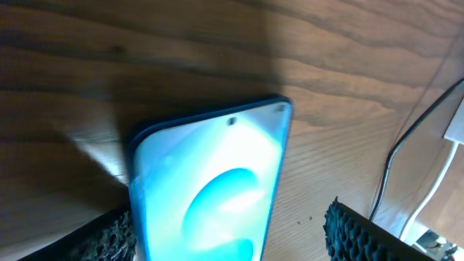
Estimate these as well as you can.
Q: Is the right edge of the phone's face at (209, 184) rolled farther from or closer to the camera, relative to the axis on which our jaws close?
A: farther
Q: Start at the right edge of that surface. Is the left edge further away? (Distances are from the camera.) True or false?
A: false
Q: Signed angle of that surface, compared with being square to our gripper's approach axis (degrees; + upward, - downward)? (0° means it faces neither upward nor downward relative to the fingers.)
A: -3
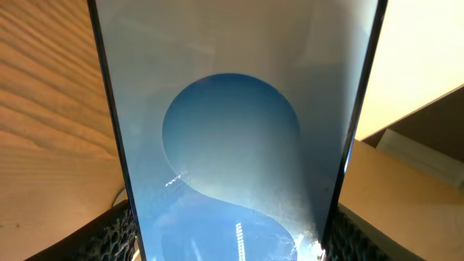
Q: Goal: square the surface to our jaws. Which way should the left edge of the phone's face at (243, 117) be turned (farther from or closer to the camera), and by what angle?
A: turn it closer to the camera by 2 deg
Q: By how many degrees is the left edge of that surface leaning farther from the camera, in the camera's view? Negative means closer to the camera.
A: 0
